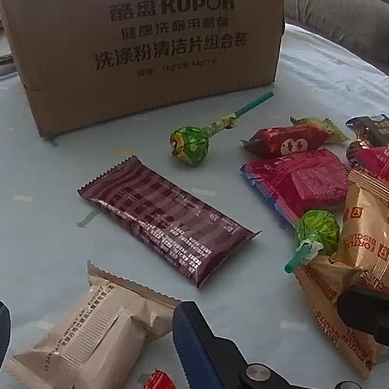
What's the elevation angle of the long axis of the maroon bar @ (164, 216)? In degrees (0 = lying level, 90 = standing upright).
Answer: 1°
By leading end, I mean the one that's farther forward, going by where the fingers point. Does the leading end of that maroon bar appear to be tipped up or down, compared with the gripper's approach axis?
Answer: up
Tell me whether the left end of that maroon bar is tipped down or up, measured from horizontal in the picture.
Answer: up
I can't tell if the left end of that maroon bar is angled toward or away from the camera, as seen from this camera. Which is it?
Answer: away
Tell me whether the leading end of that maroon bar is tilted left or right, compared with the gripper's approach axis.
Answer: left
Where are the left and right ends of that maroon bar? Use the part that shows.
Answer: (93, 165) and (234, 269)
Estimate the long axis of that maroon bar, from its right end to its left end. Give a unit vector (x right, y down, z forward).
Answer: [-0.76, -0.48, 0.45]
